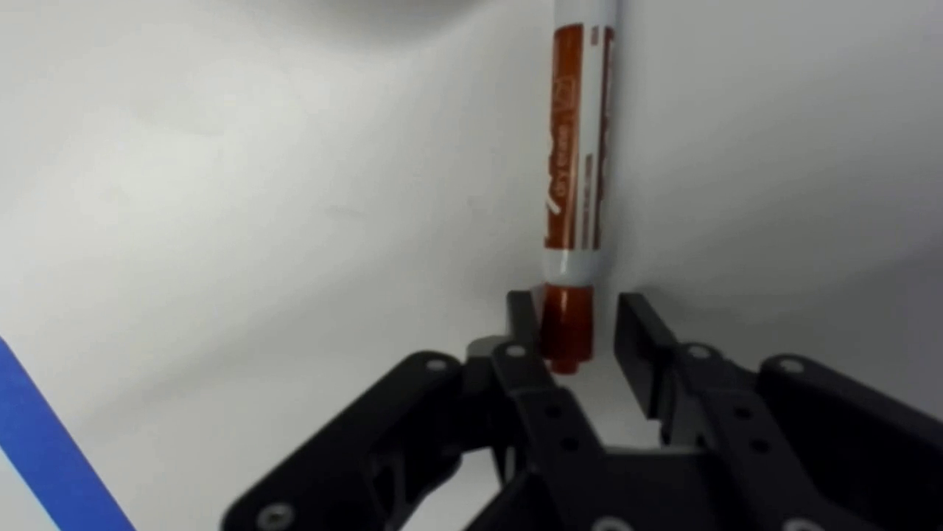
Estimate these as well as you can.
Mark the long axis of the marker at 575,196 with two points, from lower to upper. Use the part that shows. 563,373 and 588,0
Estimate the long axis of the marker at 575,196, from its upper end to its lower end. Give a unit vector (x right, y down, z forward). [-0.04, 0.99, 0.15]
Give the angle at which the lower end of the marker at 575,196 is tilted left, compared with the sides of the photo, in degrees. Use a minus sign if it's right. 4
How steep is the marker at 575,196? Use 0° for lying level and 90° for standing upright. 0 degrees.
